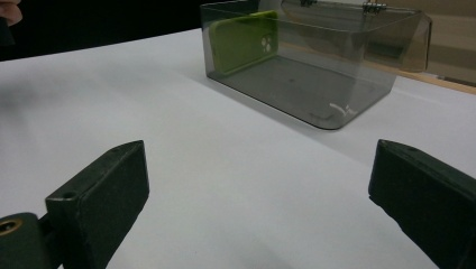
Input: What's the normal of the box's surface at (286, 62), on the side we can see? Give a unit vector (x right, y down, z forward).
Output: (-0.74, 0.40, -0.54)
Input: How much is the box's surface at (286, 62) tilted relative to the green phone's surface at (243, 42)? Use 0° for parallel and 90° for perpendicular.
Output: 1°
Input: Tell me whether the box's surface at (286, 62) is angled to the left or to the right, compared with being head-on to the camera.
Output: Left
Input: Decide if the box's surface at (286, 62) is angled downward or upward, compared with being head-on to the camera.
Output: Down
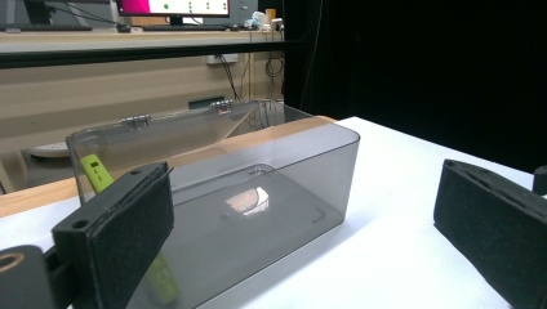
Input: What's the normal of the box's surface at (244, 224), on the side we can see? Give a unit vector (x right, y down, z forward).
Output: (0.59, 0.39, -0.71)
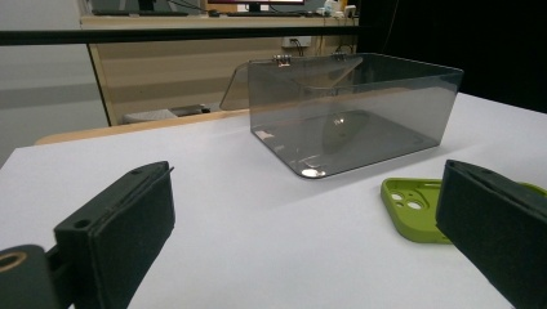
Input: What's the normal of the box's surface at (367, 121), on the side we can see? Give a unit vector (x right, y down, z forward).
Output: (0.42, 0.44, -0.80)
